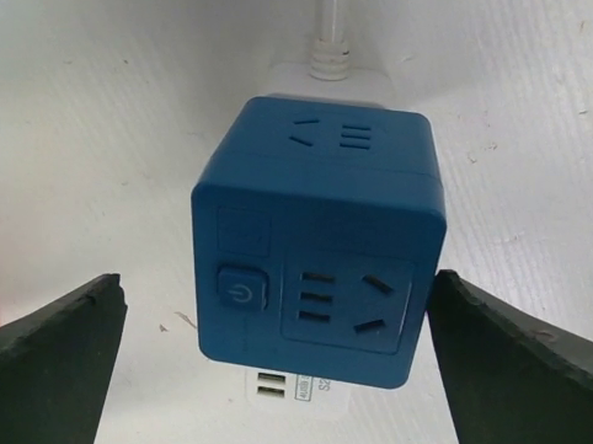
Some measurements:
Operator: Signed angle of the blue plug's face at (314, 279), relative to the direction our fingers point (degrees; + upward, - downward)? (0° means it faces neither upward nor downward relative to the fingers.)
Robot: 21
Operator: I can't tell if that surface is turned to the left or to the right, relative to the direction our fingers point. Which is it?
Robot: left
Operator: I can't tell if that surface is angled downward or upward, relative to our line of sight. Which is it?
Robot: down
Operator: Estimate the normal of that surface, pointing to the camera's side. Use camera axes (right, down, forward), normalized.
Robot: [-0.14, 0.49, -0.86]
